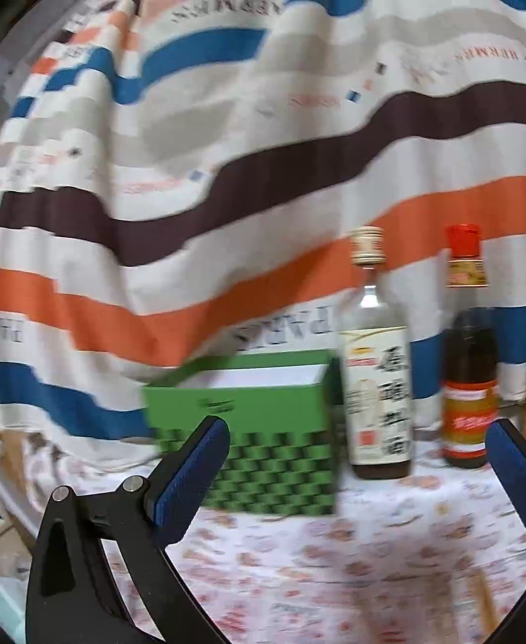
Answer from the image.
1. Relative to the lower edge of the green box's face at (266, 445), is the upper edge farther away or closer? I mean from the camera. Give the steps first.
Normal (right, down, forward): [-0.30, 0.12, -0.95]
Result: Closer
